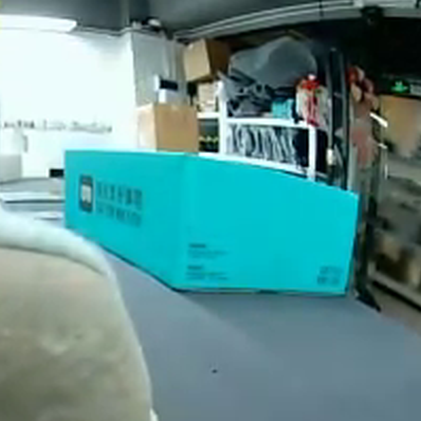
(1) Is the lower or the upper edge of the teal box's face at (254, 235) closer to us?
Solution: Upper
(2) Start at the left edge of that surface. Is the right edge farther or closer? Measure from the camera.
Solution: Farther
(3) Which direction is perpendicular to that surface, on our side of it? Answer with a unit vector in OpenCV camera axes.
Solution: x=0.58, y=0.16, z=-0.80
